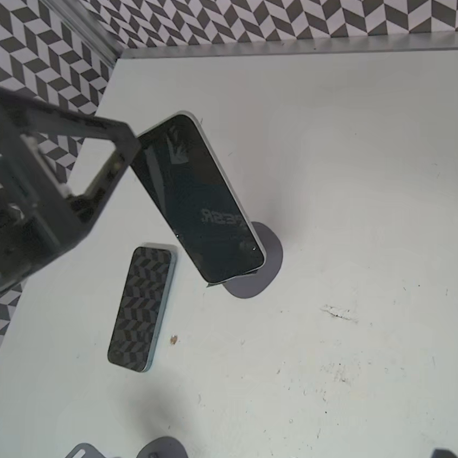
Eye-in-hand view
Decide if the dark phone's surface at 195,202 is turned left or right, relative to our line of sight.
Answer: Left.
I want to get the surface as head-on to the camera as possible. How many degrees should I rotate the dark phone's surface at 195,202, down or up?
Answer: Turn it 26 degrees up.
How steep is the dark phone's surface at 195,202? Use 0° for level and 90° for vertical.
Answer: 54 degrees.
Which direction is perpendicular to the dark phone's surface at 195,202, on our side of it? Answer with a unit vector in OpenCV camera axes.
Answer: [-0.16, 0.48, -0.86]
